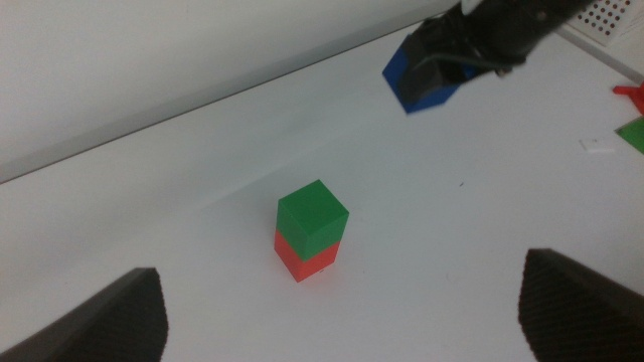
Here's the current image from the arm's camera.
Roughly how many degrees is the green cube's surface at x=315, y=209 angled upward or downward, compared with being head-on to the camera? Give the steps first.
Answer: Normal (right, down, forward): (0.09, -0.56, -0.82)
Result: Up by 31°.
